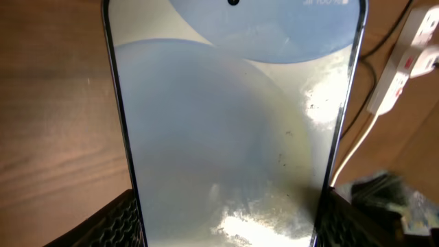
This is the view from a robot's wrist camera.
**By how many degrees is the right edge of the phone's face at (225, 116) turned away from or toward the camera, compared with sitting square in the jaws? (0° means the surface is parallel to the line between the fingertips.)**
toward the camera by 1 deg

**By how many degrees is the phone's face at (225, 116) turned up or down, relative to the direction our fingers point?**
up by 6 deg

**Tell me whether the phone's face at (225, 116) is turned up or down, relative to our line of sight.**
down

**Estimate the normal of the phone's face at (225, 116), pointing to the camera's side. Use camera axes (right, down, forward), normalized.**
(-0.02, 0.35, -0.94)

